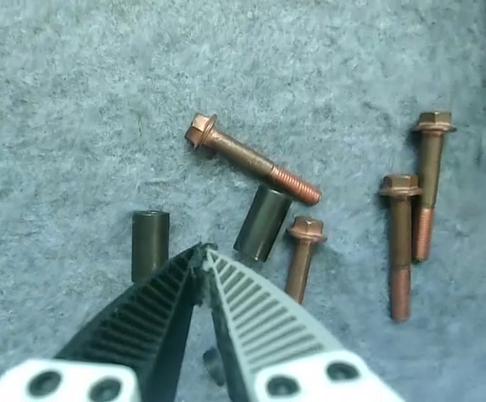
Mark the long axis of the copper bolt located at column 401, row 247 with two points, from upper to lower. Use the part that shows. column 401, row 175 and column 400, row 321
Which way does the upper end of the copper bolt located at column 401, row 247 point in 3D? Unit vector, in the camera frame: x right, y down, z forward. [-0.05, -0.99, -0.14]
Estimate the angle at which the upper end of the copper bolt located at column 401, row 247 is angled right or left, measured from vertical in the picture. 0 deg
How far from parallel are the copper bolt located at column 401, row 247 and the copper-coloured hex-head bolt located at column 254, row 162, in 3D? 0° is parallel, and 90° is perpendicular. 57 deg
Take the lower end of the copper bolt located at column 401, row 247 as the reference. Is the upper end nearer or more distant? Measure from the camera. Nearer
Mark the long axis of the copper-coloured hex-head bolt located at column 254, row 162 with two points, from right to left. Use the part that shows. column 319, row 200 and column 190, row 124
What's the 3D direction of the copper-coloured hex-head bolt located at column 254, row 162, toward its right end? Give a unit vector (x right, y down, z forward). [0.85, 0.48, 0.22]
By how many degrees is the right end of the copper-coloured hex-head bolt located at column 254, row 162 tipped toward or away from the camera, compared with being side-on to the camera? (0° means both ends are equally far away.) Away by 12 deg
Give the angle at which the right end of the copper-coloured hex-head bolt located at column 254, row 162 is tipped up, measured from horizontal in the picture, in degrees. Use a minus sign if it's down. -30
